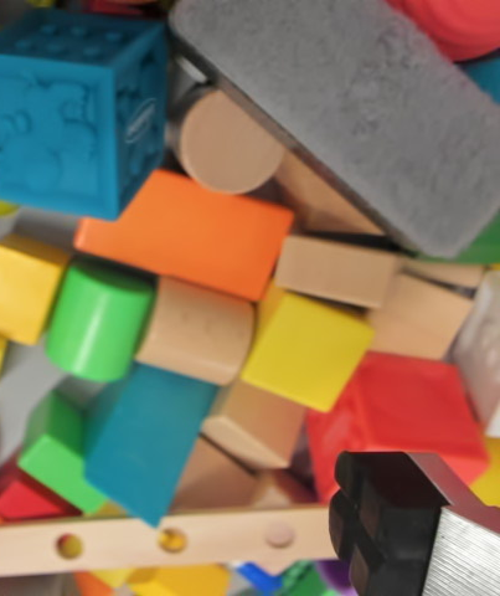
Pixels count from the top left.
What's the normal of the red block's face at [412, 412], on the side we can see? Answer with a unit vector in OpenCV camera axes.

[0.25, -0.71, -0.66]

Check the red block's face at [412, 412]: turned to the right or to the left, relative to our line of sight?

right

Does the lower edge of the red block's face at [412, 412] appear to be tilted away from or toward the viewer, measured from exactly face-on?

toward

